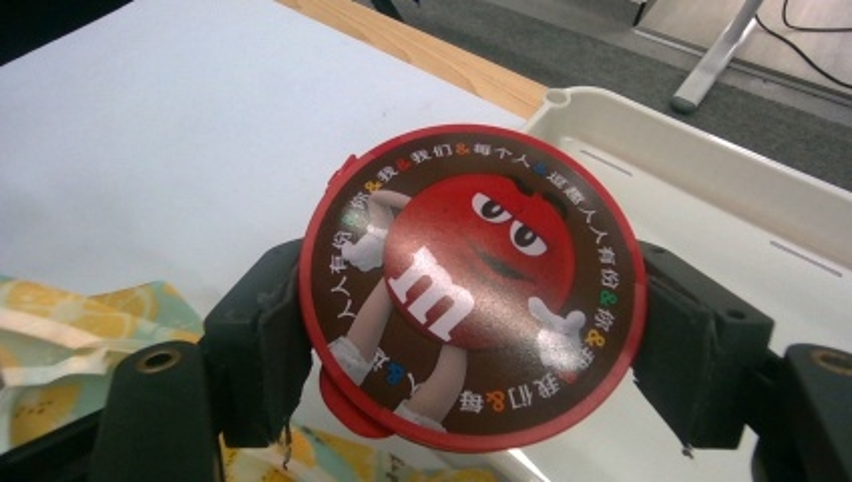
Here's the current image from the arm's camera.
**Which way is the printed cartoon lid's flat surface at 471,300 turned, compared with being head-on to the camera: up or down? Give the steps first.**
Normal (right, down, forward): [0.02, -0.36, -0.93]
Result: up

